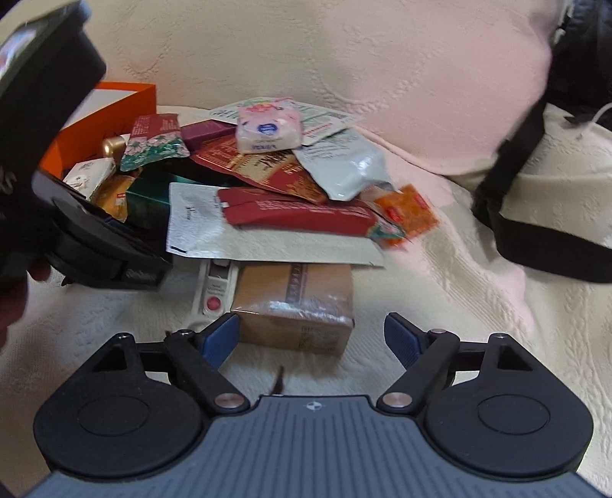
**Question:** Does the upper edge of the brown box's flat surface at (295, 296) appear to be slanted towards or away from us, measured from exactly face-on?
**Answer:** Away from us.

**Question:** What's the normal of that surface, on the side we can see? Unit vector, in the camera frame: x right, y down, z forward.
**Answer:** (0.15, -0.70, -0.70)

